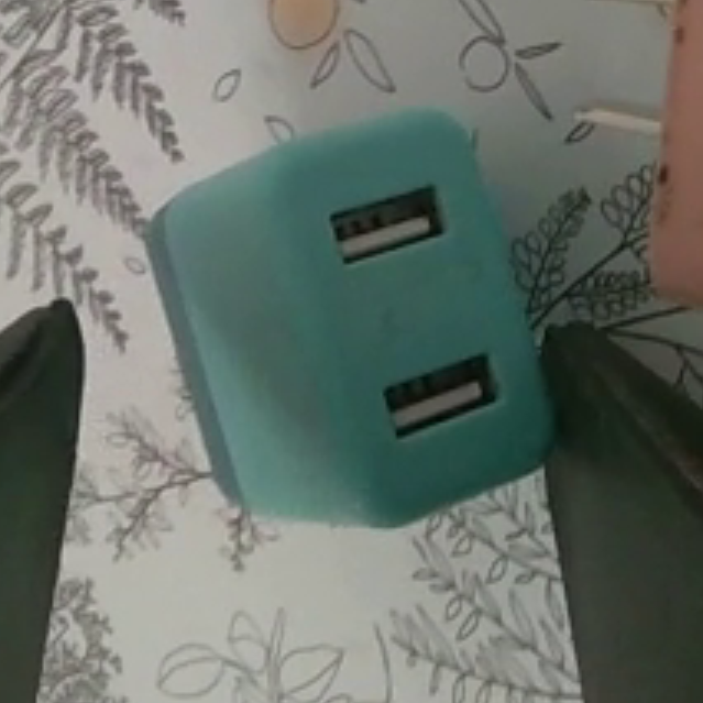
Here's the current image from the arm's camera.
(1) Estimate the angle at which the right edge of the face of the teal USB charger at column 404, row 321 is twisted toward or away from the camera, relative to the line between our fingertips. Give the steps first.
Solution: Normal (right, down, forward): x=0.24, y=0.04, z=-0.97
Line between the fingertips: x=1.00, y=0.00, z=0.02
Result: 13 degrees away from the camera.
